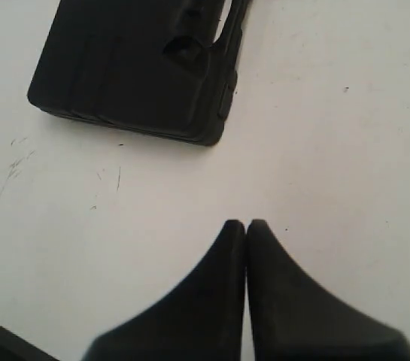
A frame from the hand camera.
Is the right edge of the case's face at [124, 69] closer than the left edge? Yes
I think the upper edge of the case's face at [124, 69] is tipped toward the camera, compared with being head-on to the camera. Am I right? No
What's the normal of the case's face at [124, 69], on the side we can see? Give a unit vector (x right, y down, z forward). x=-0.45, y=-0.10, z=-0.88
